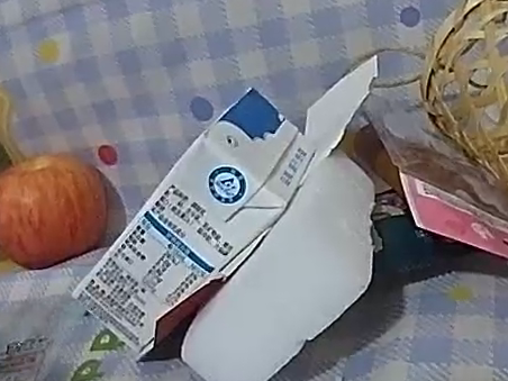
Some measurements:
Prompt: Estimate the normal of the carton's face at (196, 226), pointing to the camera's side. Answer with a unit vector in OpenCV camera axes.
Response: (-0.32, 0.31, -0.90)

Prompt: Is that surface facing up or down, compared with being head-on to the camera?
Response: Down

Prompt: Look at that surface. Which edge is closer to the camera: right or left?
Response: Right

